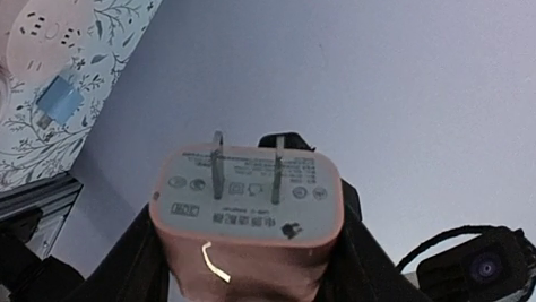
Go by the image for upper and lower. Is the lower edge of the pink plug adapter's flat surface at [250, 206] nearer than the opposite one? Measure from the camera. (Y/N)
Y
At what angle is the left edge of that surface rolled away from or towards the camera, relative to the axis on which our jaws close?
Towards the camera by 3°.
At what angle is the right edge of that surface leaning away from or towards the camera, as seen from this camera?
Away from the camera by 3°.
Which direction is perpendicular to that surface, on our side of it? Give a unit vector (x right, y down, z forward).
[0.09, -0.51, -0.85]
